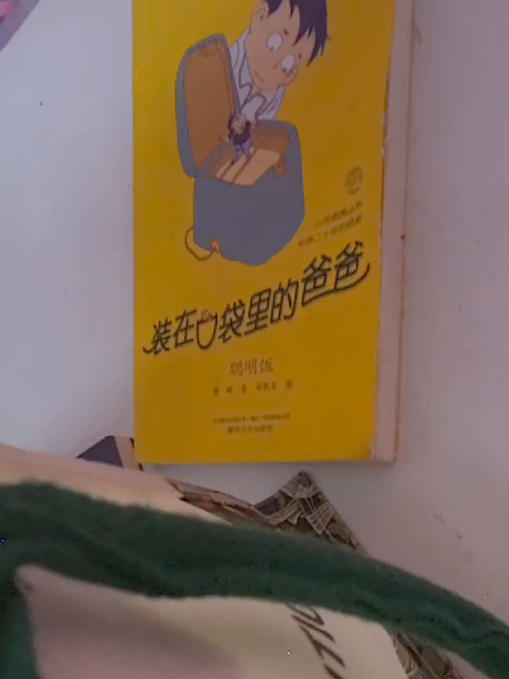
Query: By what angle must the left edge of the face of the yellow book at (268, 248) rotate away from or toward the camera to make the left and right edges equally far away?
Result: turn it 40° toward the camera
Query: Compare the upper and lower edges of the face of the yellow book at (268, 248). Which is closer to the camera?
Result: the lower edge
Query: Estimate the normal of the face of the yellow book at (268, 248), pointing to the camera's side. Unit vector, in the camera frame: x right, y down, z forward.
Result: [-0.63, -0.22, -0.75]
